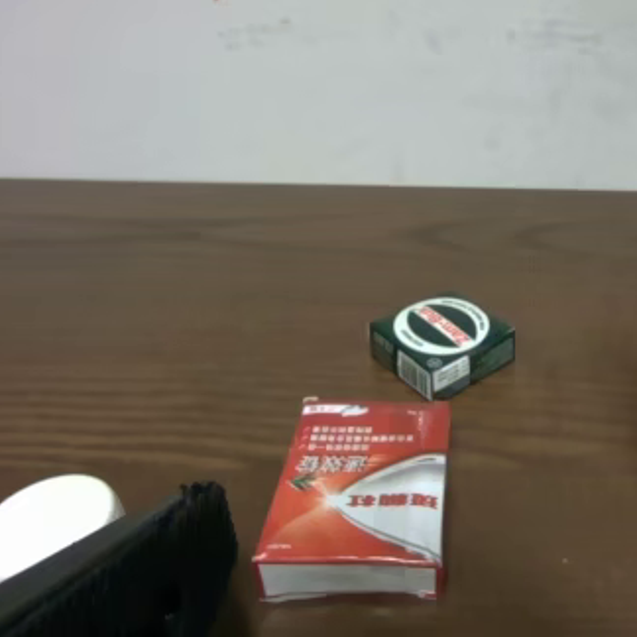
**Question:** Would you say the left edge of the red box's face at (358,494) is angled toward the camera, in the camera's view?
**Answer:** no

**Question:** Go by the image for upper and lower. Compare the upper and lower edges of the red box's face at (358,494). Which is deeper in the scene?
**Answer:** the upper edge

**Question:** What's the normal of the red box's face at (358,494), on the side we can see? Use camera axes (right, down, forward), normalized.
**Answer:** x=-0.14, y=-0.80, z=-0.59

